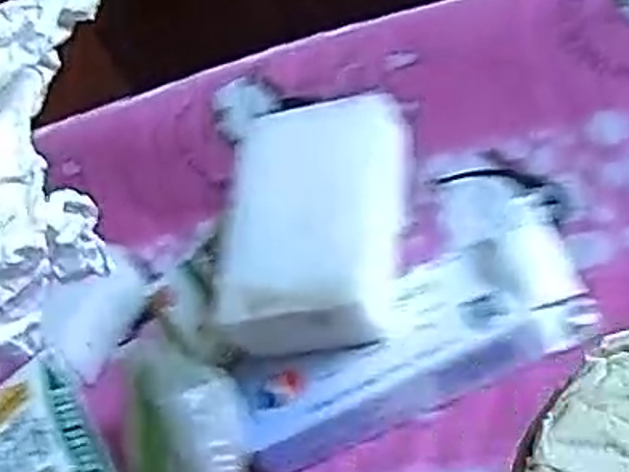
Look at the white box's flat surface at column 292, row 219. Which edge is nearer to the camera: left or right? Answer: Right
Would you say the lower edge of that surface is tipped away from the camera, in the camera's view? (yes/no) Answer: No
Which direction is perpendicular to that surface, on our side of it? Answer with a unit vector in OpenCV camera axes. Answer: (-0.43, -0.48, -0.76)
